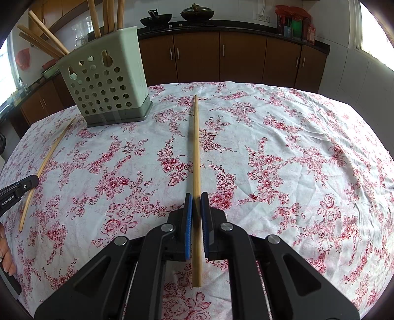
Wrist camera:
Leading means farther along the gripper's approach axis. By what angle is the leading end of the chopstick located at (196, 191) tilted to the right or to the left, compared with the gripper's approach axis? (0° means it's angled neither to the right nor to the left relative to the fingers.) left by 1°
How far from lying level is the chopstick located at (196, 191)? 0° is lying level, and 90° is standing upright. 1°
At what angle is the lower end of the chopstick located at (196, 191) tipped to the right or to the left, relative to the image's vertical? right by 1°
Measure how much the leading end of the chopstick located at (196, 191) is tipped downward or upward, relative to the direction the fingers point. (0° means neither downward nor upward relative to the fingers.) up by 35°
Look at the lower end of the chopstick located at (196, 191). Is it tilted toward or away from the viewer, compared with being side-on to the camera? toward
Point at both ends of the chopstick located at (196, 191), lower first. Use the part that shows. (197, 287) and (196, 94)
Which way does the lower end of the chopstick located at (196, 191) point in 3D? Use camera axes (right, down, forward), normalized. (0.01, 0.77, -0.64)
